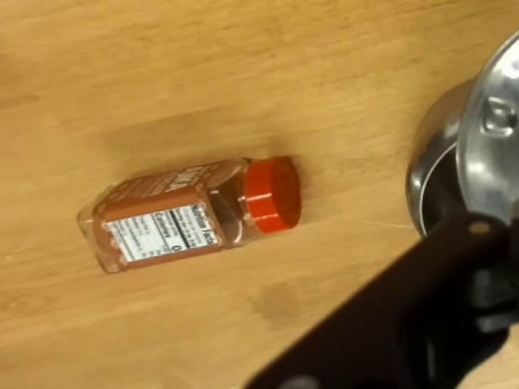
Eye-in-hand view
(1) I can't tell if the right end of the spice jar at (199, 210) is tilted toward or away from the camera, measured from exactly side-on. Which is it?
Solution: Toward
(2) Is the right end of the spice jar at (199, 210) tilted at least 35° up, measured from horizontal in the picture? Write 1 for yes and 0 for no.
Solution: 0
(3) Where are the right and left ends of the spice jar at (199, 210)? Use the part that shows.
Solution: (300, 187) and (82, 238)
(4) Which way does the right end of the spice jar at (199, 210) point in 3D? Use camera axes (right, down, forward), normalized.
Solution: [0.92, -0.21, -0.31]
